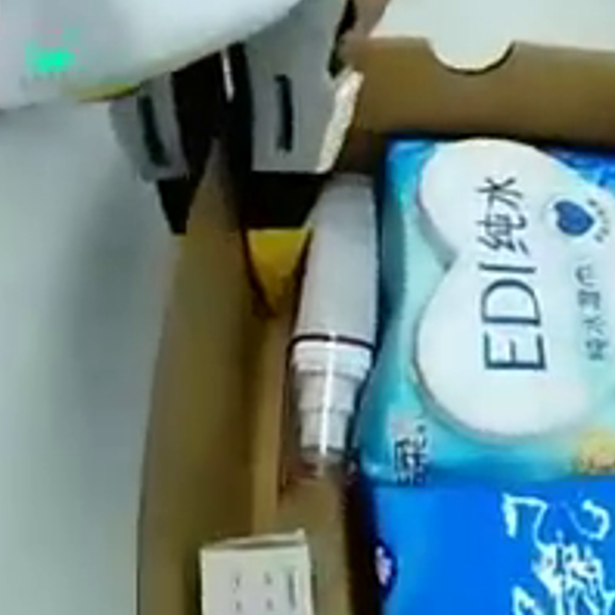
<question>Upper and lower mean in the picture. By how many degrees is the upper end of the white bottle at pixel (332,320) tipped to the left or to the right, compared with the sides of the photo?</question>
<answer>right by 6°</answer>
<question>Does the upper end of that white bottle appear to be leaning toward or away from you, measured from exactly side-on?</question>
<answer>away</answer>
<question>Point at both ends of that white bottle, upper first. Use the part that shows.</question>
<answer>(352,175) and (321,467)</answer>
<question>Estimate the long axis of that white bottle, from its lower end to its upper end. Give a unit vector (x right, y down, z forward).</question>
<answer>(0.09, -0.84, 0.54)</answer>
